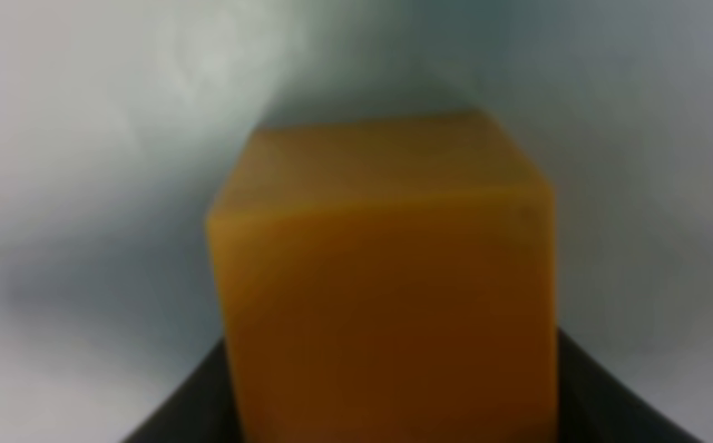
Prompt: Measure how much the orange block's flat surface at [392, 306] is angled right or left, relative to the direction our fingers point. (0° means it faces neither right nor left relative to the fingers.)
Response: left by 1 degree

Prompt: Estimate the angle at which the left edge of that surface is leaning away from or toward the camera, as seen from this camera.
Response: toward by 4 degrees

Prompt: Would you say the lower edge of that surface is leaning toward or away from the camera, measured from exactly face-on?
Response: away

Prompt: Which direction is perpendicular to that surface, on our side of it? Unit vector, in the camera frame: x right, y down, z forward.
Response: x=0.01, y=0.39, z=-0.92

